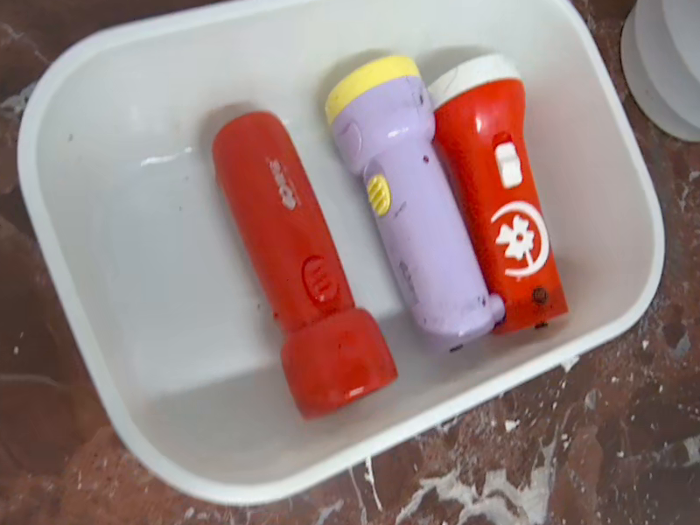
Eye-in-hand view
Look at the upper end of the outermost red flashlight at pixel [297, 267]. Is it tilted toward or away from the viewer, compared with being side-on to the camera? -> Away from the viewer.
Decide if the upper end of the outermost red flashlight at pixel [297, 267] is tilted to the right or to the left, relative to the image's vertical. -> To the left.
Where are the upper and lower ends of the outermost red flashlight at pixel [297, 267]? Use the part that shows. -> [238, 117] and [351, 402]
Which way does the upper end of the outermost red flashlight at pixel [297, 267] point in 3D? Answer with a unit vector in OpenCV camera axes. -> [-0.39, -0.88, 0.26]
